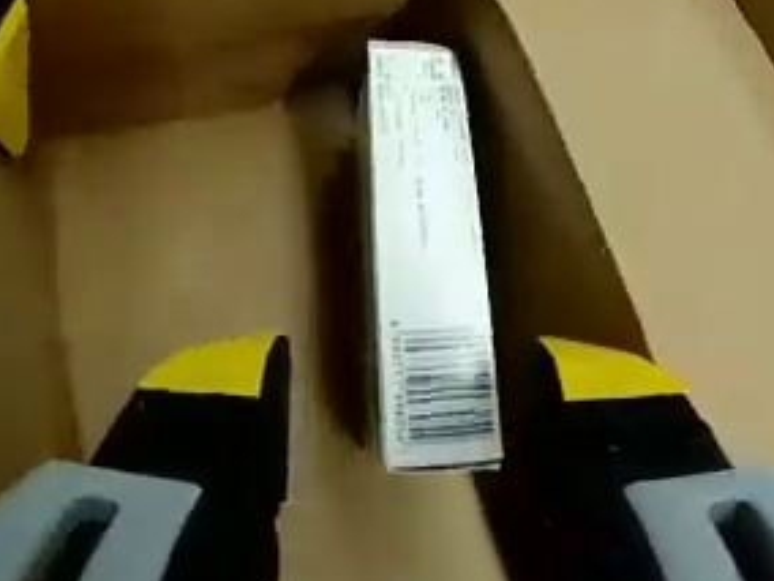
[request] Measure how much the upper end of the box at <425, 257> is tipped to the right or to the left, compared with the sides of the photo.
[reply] left by 5 degrees
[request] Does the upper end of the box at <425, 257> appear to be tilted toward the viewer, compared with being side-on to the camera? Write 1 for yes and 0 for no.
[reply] 0
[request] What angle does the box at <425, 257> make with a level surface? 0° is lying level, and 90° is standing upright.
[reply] 0 degrees
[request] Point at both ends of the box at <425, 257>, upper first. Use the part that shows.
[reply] <406, 38> and <441, 473>
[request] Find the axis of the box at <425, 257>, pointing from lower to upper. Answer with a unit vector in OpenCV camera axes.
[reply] (-0.05, -0.97, 0.22)
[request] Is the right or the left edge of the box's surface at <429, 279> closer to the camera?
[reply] left
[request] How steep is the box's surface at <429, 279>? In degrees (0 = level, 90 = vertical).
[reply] 1 degree
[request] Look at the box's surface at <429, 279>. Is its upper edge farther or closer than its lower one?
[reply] farther
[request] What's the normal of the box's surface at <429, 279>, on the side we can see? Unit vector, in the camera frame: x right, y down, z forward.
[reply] (0.16, -0.22, -0.96)
